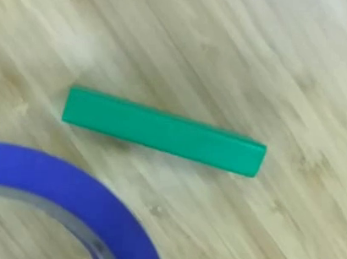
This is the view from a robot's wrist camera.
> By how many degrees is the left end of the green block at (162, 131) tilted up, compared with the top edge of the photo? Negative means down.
17
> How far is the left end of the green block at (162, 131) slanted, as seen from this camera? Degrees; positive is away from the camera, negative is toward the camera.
-11
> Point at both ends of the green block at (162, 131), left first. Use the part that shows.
(66, 101) and (262, 162)
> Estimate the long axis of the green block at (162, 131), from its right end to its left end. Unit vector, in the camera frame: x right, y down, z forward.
x=-0.93, y=-0.31, z=-0.20
